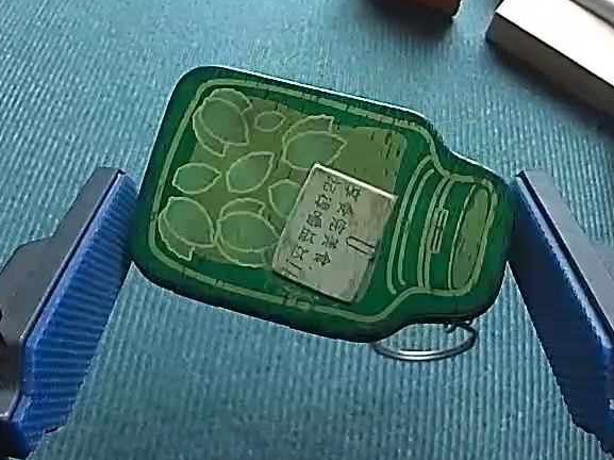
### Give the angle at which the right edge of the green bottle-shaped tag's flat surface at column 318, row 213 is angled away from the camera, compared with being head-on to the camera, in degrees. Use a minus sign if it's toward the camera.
-1

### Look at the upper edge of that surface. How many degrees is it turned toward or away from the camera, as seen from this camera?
away from the camera by 6°

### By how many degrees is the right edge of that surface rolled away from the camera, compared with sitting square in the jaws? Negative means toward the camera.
-2

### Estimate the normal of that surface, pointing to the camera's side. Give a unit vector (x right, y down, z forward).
[-0.04, -0.08, -1.00]

